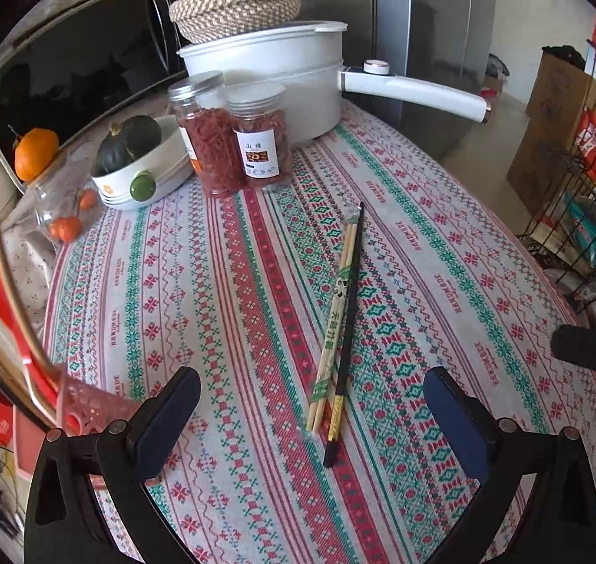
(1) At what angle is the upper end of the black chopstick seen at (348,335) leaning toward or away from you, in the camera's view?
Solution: away by 30 degrees
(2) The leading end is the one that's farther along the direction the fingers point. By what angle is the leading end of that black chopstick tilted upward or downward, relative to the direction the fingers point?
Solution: up by 44 degrees
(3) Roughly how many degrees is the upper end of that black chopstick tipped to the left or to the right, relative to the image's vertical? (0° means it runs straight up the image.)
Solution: right by 7 degrees
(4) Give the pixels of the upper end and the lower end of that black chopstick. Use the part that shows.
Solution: (361,201) and (328,467)
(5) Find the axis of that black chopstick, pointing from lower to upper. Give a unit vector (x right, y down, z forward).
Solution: x=0.20, y=-0.82, z=0.53
